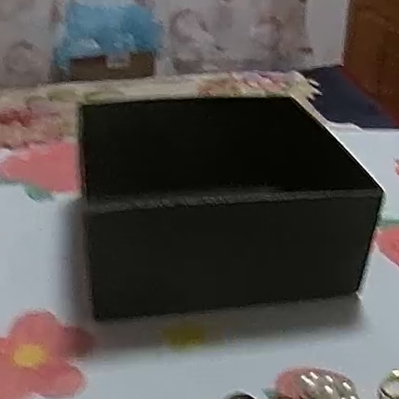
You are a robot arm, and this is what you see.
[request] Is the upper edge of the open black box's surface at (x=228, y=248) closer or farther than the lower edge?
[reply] Closer
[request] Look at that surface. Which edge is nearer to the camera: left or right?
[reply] The left edge
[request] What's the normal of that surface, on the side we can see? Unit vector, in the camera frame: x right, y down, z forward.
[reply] x=0.20, y=0.49, z=-0.85
